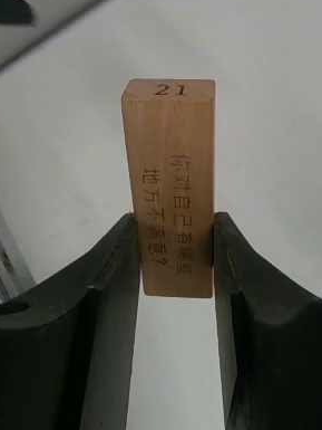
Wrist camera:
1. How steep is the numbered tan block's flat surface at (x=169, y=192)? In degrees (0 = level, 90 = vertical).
57°.
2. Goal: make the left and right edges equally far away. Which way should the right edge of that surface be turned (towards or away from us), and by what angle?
Turn it away from us by 5°.
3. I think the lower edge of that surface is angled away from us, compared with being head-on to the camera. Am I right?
Yes.
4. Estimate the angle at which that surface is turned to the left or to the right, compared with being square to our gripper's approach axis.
To the left by 1°.
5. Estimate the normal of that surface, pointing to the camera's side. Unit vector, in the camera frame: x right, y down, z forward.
x=-0.08, y=0.62, z=-0.78
